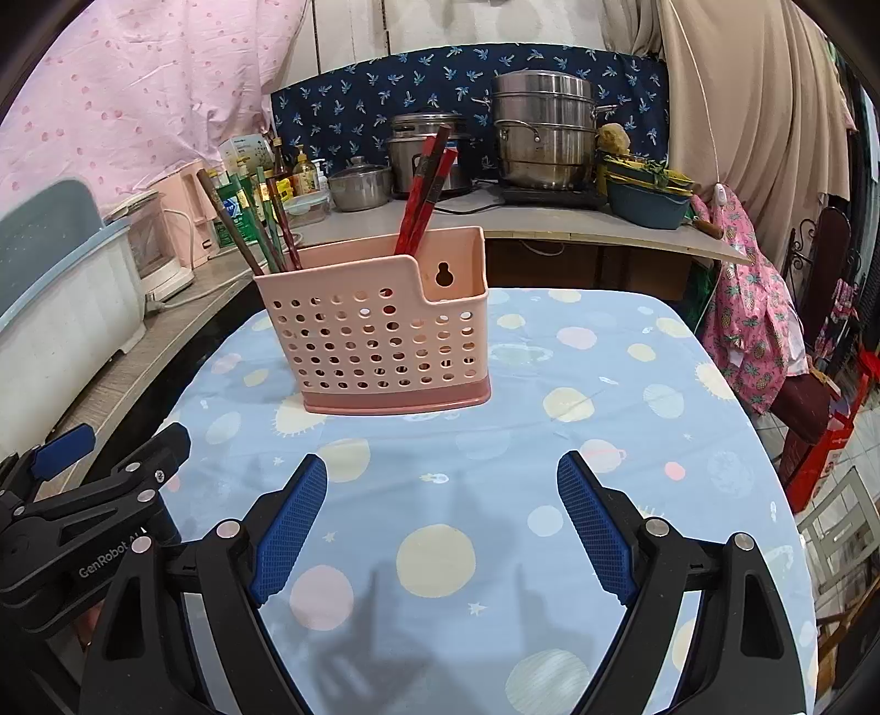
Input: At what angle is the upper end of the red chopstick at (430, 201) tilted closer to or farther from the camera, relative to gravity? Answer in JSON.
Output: {"direction": "closer", "degrees": 4}
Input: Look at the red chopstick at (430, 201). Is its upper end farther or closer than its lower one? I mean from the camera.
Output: closer
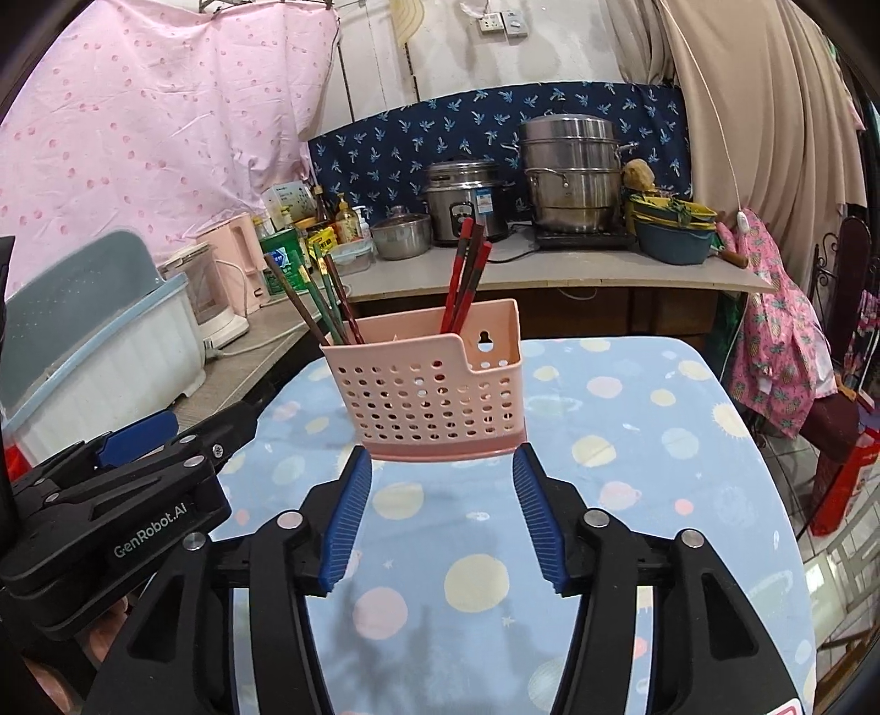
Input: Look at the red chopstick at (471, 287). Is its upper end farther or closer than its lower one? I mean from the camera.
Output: closer
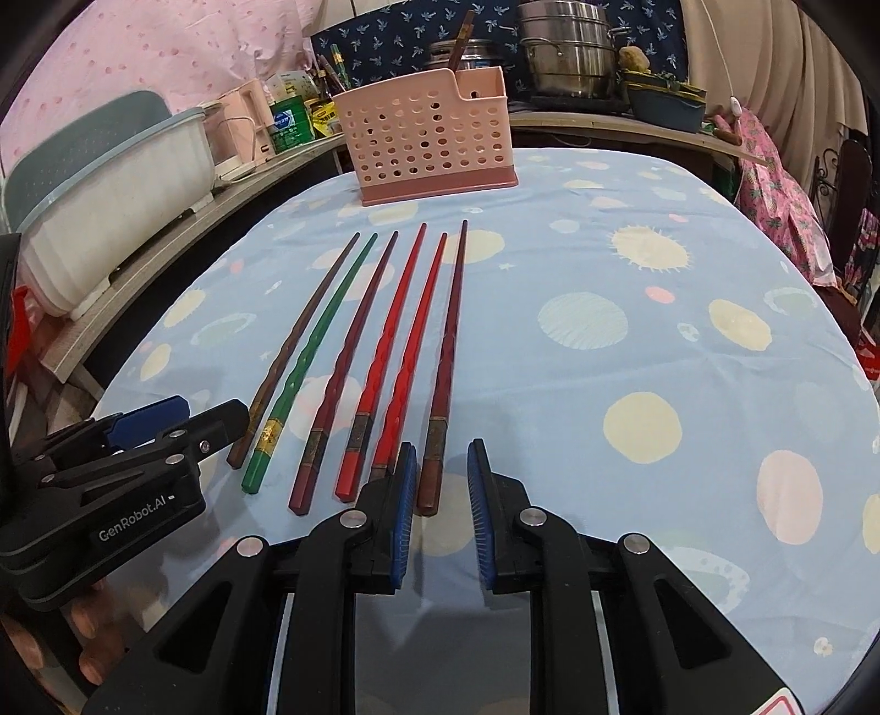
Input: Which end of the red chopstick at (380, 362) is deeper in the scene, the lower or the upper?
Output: the upper end
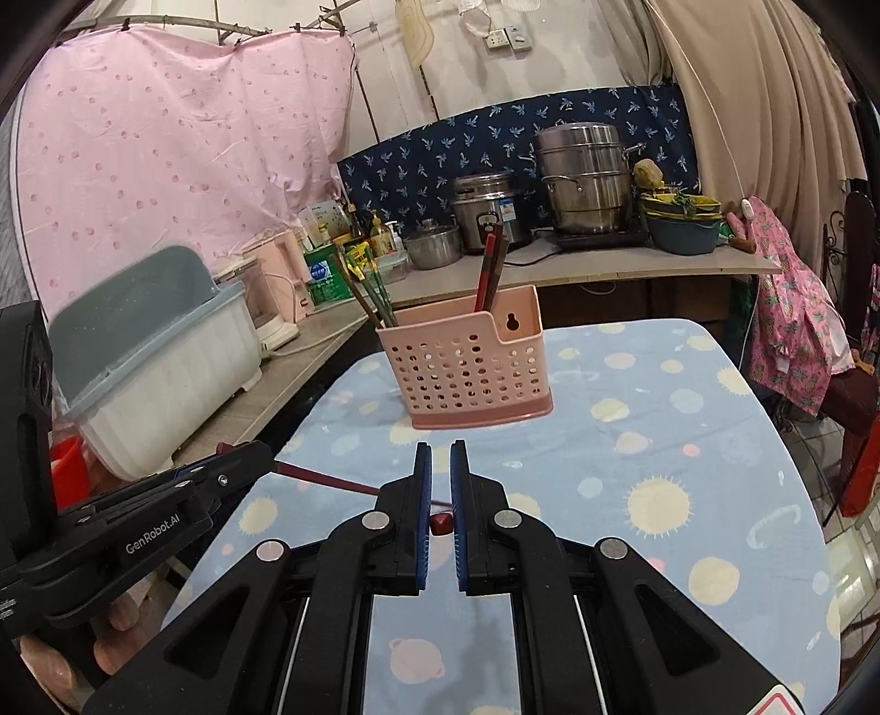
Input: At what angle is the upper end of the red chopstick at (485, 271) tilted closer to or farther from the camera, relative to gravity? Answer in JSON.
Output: {"direction": "closer", "degrees": 4}
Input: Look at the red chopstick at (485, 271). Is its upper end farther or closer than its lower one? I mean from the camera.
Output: closer
